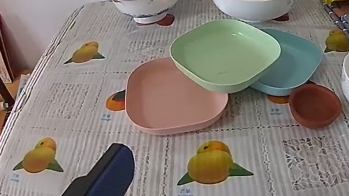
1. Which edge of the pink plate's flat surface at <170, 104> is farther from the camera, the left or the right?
The left edge.
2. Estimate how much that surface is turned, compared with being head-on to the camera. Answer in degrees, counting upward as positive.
40
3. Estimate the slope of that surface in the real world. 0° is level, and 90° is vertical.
4°.
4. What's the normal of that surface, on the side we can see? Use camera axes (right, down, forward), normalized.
(-0.18, -0.65, -0.74)
